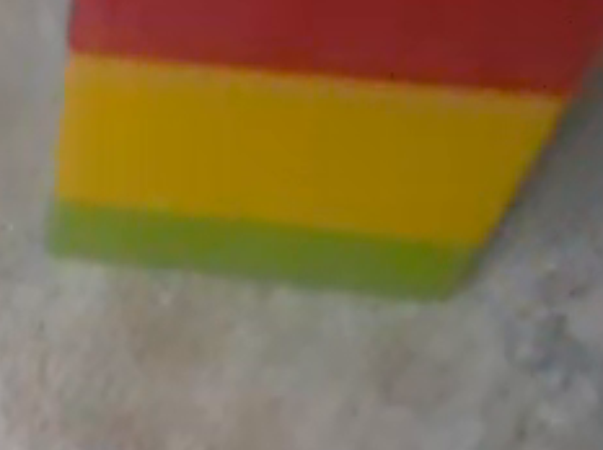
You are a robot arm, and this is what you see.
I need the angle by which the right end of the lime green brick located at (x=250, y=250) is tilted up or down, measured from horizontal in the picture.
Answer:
down by 7 deg
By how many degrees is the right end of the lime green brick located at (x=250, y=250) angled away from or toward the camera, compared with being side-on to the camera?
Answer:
0 deg
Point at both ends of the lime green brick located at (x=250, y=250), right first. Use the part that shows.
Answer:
(x=465, y=275) and (x=47, y=227)
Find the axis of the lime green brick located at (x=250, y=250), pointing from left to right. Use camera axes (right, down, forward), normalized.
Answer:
(0.98, 0.22, 0.03)
